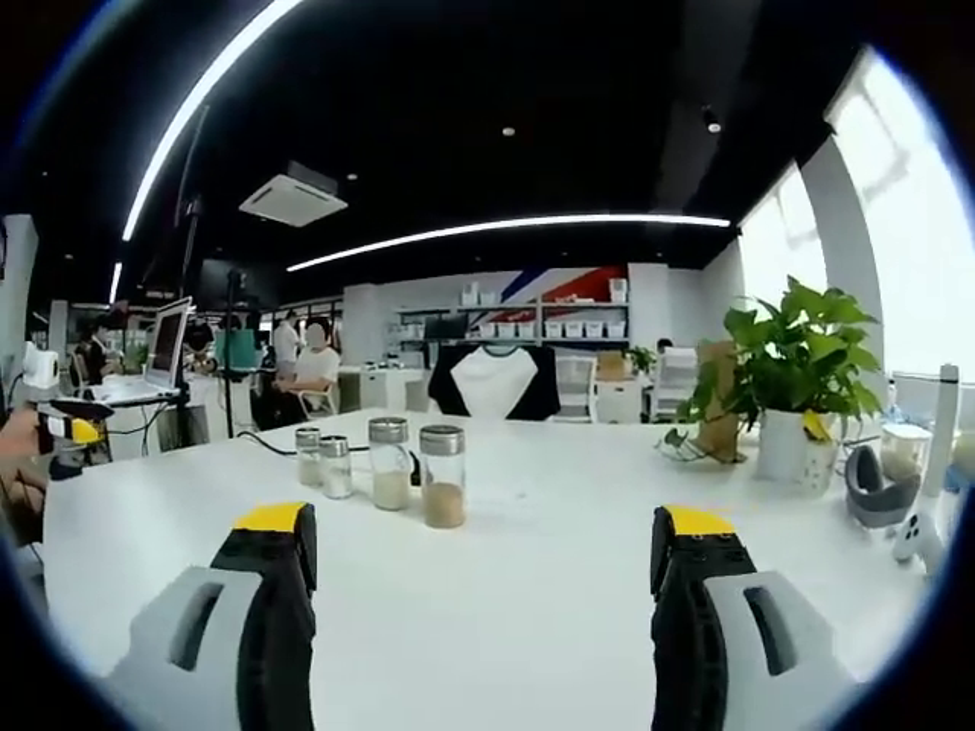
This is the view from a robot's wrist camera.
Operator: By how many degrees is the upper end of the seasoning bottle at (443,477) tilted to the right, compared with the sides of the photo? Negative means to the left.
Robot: 0
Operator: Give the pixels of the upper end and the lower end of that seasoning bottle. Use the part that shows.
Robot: (443,425) and (443,528)
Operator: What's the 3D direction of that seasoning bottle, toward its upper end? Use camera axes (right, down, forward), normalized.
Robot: x=0.03, y=-1.00, z=-0.04
